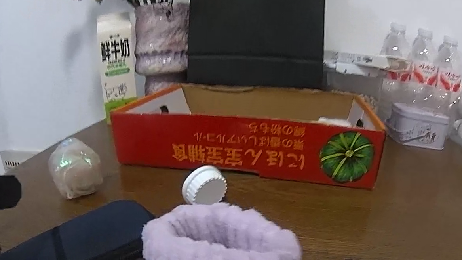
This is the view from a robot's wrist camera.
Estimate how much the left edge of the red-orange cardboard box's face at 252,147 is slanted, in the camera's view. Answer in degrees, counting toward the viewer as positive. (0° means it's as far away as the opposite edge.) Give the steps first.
Normal (right, down, forward): [-0.25, 0.33, -0.91]
Result: -11
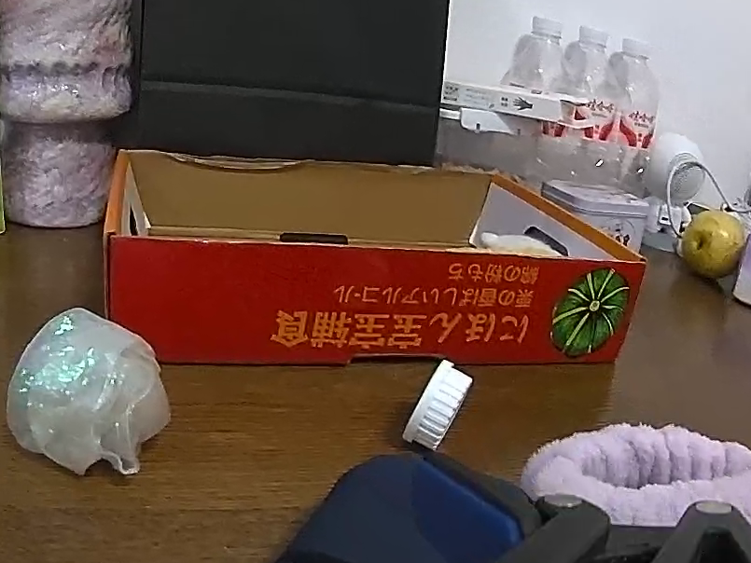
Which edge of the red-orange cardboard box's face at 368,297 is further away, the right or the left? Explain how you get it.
Normal (right, down, forward): [0.29, 0.42, -0.86]
Result: Right.
